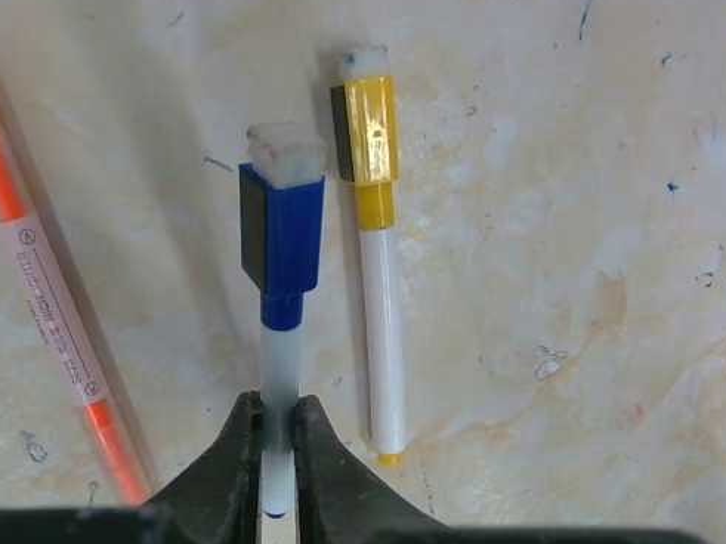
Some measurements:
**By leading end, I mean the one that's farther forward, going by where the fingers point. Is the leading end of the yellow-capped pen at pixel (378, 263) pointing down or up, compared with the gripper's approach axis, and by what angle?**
up by 67°

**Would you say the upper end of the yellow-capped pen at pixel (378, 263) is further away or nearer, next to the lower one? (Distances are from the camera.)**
nearer

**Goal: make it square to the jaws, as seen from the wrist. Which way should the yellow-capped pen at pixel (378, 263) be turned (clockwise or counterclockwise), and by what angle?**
turn it clockwise by 8°

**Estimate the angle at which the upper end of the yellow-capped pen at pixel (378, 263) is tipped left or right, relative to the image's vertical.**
left by 4°

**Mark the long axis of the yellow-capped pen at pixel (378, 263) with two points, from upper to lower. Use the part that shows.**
(361, 46) and (393, 464)

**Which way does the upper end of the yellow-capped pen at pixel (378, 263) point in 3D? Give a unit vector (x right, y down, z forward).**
x=-0.09, y=-0.93, z=-0.36

